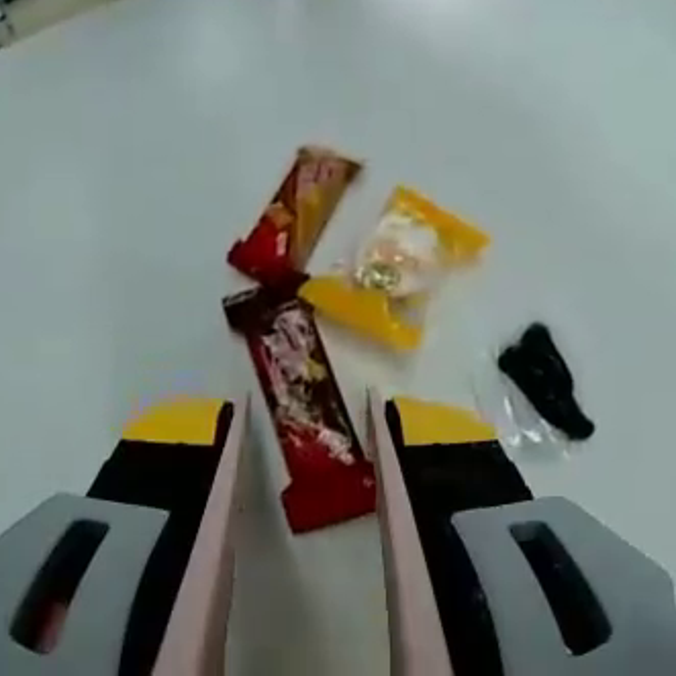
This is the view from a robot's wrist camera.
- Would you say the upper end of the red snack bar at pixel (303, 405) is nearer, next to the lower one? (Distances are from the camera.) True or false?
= false
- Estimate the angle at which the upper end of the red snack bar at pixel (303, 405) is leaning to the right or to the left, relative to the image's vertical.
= 19° left
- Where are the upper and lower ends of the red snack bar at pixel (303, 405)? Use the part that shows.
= (265, 286) and (344, 521)
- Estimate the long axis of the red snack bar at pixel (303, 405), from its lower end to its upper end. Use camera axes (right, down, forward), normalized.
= x=-0.34, y=-0.88, z=0.33
